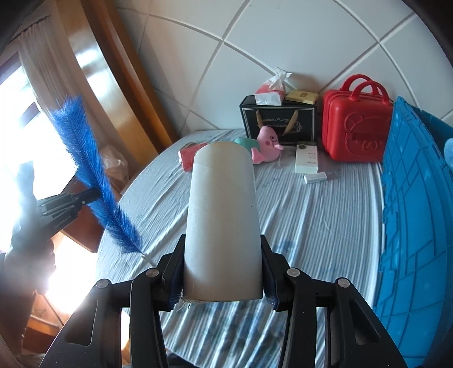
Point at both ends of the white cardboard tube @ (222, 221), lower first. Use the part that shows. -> (222, 301) and (221, 141)
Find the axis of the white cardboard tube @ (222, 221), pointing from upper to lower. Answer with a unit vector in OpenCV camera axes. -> [0.02, 0.84, -0.54]
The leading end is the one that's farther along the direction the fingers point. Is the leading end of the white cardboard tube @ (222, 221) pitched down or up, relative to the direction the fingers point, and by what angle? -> Up by 46 degrees
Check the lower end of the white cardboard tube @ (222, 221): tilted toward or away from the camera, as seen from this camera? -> Toward
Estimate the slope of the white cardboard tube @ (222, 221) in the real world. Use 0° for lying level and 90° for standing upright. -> 11 degrees
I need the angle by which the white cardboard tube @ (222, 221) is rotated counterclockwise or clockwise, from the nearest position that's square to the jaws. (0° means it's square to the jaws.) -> Counterclockwise by 1 degree
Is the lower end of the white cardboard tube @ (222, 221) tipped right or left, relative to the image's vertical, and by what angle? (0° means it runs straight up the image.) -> 0 degrees
